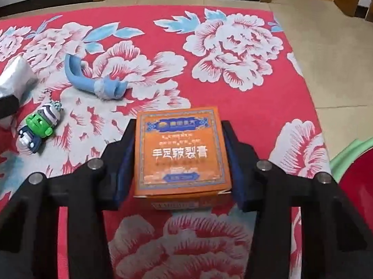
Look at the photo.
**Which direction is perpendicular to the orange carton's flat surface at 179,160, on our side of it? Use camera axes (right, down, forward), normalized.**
[-0.03, -0.46, -0.89]

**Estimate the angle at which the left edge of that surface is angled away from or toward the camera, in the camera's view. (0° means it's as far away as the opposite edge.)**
3 degrees away from the camera

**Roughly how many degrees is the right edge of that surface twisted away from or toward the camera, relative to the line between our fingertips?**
4 degrees toward the camera

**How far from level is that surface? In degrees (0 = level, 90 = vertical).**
2 degrees

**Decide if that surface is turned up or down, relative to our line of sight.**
Up

